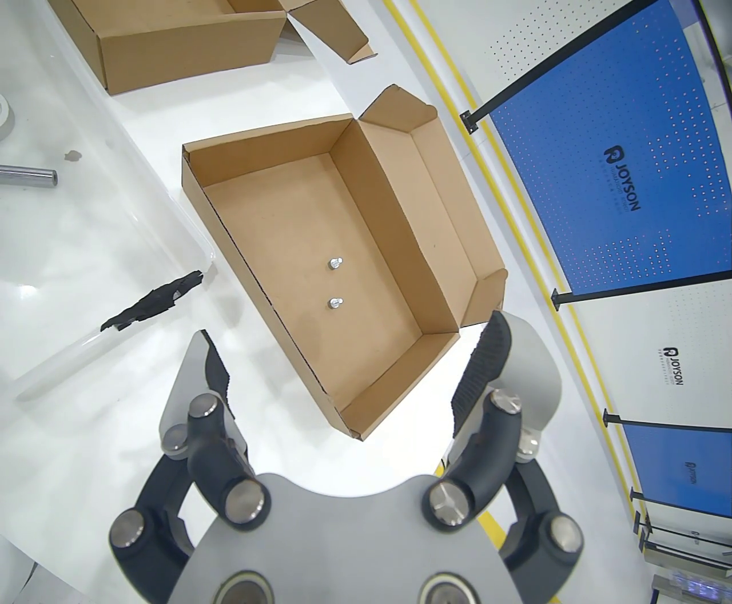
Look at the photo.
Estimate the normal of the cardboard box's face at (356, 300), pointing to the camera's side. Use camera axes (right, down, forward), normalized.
x=0.55, y=-0.12, z=-0.83

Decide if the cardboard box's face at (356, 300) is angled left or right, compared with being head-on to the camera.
right

